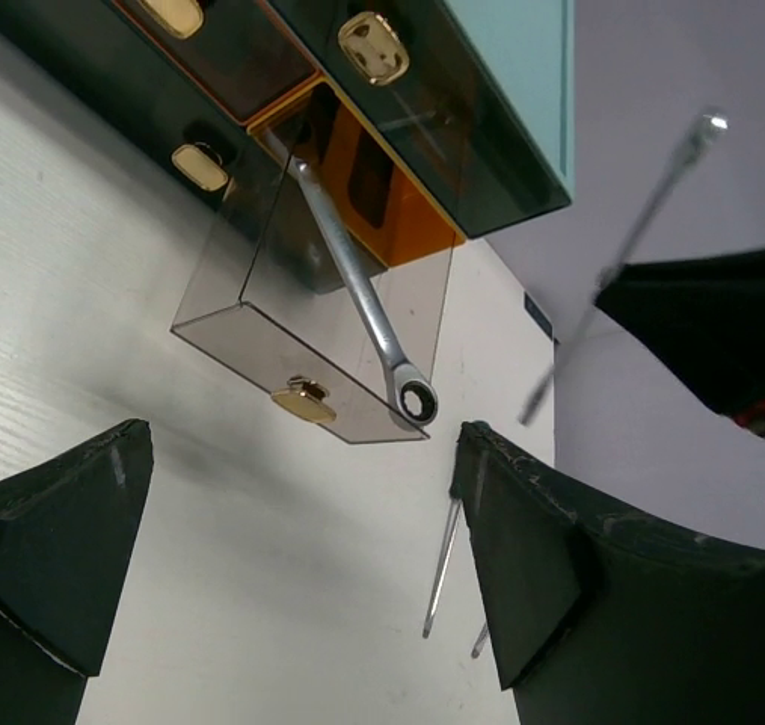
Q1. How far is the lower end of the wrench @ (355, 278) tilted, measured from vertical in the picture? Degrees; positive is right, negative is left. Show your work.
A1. Ends: lower (425, 424); upper (280, 124)
Result: 26

